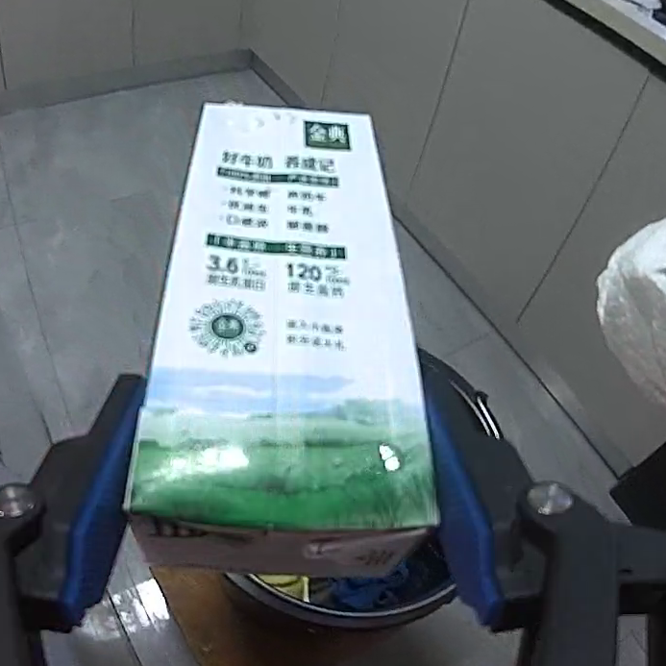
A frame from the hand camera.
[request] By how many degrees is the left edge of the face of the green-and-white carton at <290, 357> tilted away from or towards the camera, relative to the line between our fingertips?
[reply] 5 degrees towards
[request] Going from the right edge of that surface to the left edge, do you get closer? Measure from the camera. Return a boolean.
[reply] true
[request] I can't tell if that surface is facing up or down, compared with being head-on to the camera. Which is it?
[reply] up
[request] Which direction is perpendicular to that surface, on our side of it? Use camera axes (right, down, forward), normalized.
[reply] x=0.17, y=-0.62, z=-0.77
